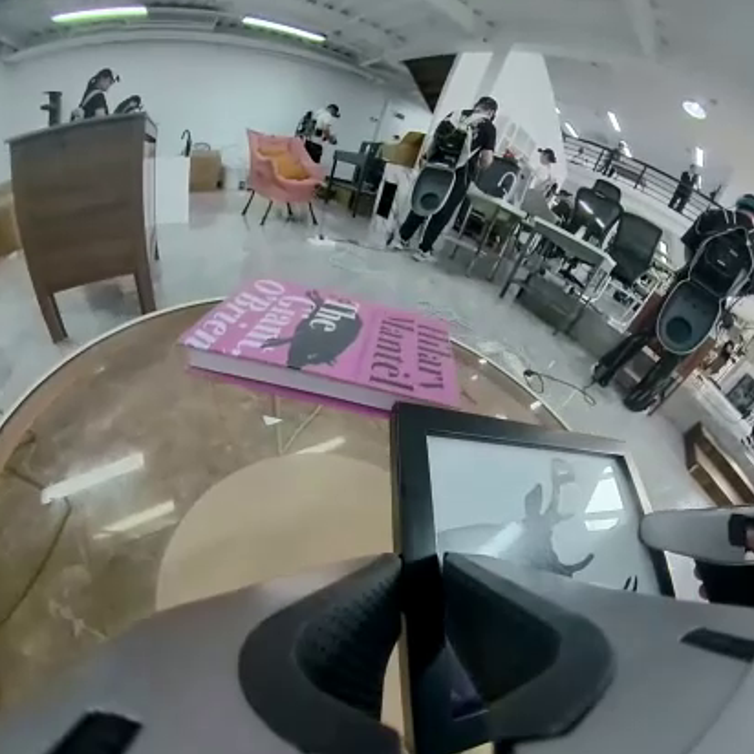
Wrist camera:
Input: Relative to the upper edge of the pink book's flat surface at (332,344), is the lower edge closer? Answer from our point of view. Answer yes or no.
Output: Yes
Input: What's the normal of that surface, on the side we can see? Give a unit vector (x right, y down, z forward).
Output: [0.24, -0.75, -0.61]
